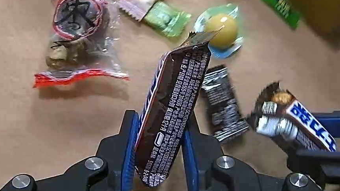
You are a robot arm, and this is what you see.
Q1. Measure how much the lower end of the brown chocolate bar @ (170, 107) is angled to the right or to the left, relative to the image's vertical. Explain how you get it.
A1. Ends: lower (143, 185); upper (196, 29)
Result: 19° left

